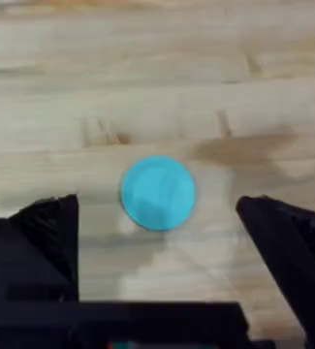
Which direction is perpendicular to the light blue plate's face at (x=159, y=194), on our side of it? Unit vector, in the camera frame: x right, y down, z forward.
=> [0.25, -0.12, -0.96]
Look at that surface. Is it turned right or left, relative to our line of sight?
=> Right
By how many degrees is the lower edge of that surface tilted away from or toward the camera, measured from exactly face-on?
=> 4° toward
